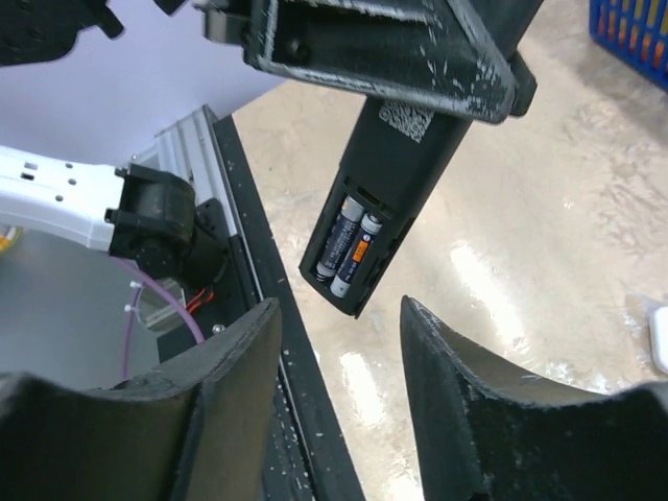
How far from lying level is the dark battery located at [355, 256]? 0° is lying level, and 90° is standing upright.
42°
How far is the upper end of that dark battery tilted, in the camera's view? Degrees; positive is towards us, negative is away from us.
33
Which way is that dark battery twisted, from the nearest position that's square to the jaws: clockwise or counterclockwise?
CW
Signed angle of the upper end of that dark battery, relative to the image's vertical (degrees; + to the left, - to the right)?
-27
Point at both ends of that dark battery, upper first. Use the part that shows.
[375, 217] and [334, 295]
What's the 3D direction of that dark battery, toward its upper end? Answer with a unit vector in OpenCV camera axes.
(0.36, -0.75, -0.55)
